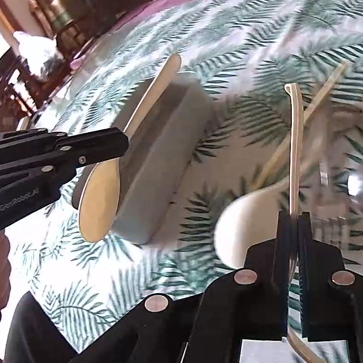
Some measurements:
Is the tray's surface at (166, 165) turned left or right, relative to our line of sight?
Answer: Right
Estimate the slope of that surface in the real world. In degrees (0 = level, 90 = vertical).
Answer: 88°
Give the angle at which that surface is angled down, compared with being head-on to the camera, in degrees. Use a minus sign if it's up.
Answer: 8
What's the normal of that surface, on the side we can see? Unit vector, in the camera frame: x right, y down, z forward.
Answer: x=0.73, y=0.13, z=-0.67
